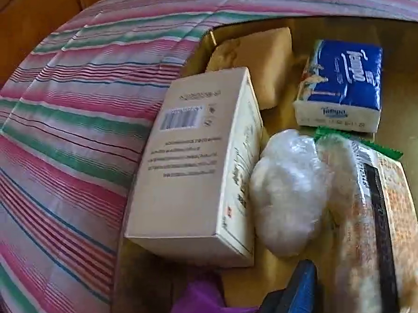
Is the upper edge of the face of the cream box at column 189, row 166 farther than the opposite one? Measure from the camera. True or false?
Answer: true
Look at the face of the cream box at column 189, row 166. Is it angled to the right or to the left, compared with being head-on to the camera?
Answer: left
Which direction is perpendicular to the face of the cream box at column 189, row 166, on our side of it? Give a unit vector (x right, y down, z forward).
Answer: (-0.35, -0.55, -0.76)
